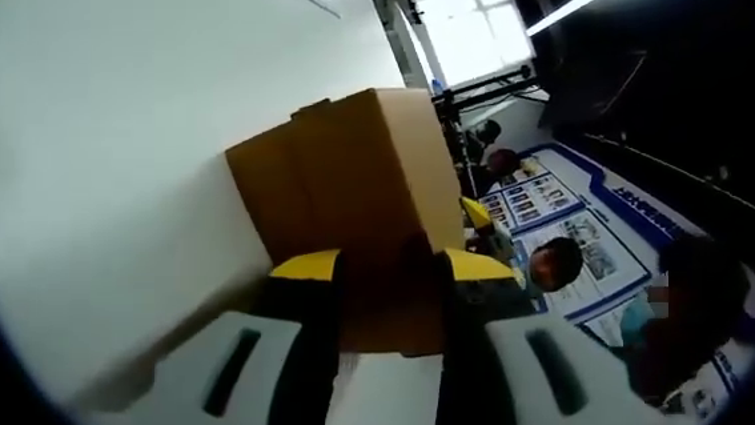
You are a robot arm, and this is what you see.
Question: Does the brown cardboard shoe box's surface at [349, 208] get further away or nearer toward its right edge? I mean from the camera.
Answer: Nearer.

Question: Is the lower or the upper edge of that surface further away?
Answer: Lower.

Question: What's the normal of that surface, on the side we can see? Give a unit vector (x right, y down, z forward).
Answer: [-0.24, 0.33, -0.91]

